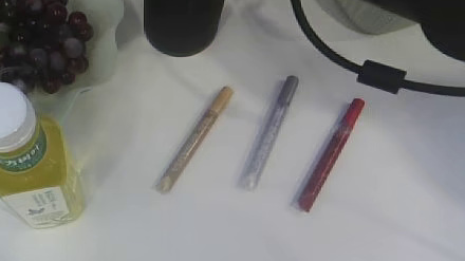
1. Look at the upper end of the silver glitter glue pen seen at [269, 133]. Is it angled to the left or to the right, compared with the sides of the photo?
right
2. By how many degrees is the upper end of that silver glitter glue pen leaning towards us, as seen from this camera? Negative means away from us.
-26
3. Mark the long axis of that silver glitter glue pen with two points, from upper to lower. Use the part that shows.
[294, 76] and [245, 189]
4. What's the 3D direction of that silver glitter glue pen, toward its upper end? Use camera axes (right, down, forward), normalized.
[0.36, -0.83, 0.41]
